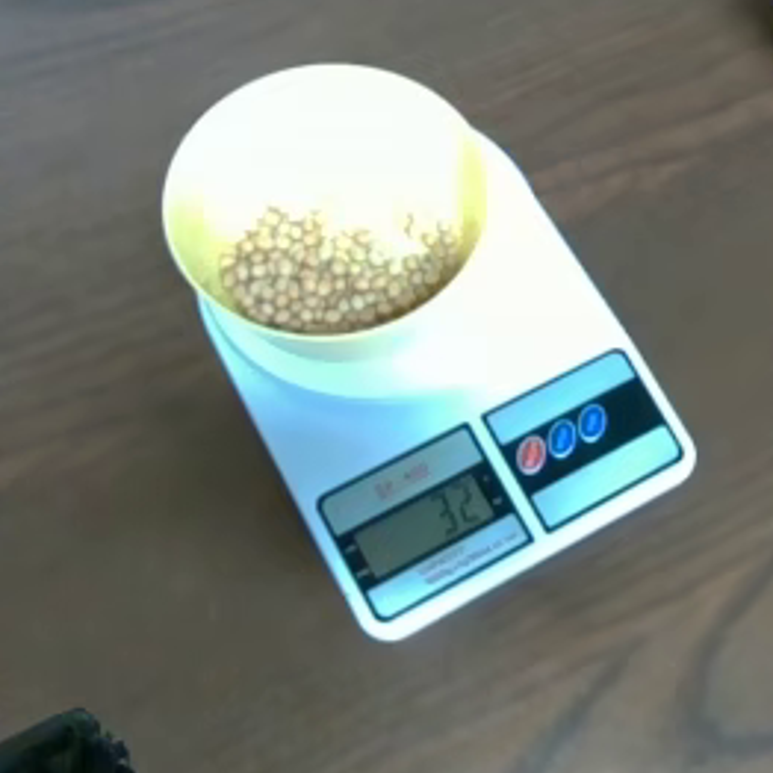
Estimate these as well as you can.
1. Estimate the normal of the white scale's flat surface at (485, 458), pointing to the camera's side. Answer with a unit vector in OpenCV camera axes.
x=-0.04, y=-0.35, z=-0.94
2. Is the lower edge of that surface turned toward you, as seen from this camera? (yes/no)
Yes
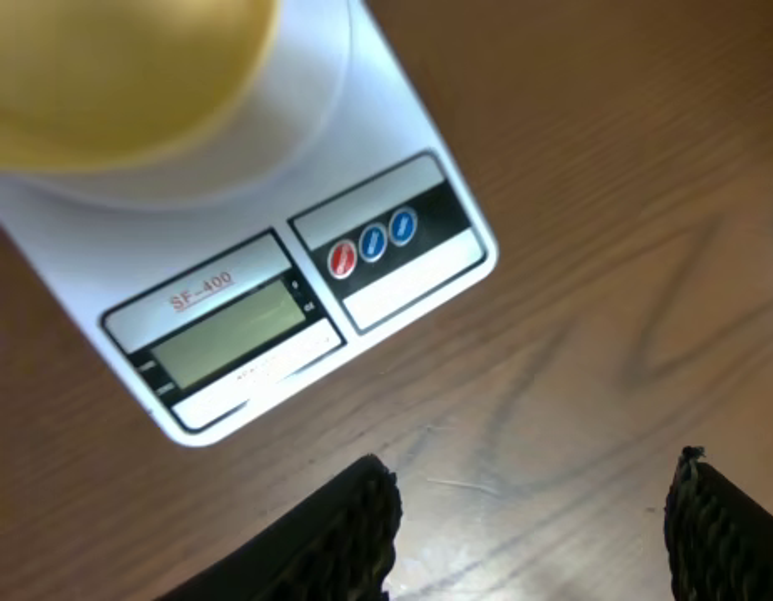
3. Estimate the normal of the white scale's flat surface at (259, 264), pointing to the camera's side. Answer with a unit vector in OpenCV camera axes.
x=0.15, y=0.06, z=-0.99
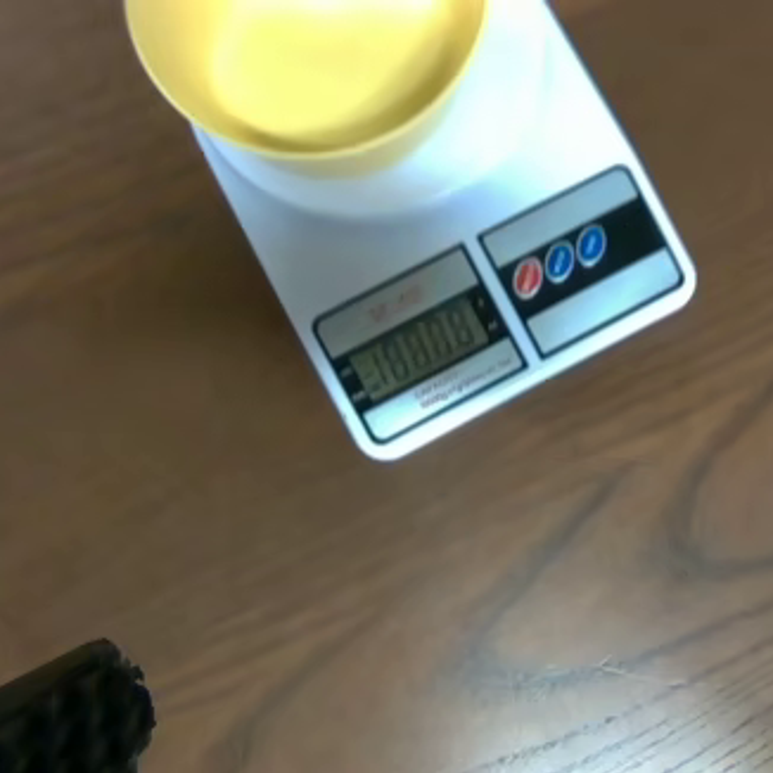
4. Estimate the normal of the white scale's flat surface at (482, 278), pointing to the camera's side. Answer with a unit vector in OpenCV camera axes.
x=-0.08, y=-0.08, z=-0.99
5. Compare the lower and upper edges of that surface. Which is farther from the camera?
Upper
